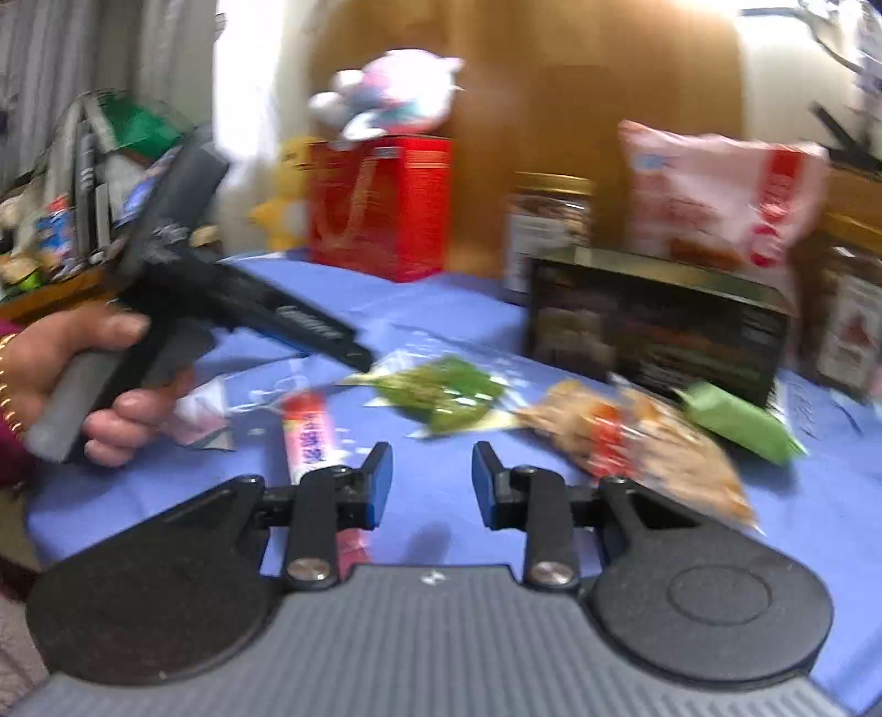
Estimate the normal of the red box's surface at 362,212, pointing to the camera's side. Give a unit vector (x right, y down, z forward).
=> (-0.57, 0.35, -0.74)
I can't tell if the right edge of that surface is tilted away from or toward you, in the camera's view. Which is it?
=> Toward me
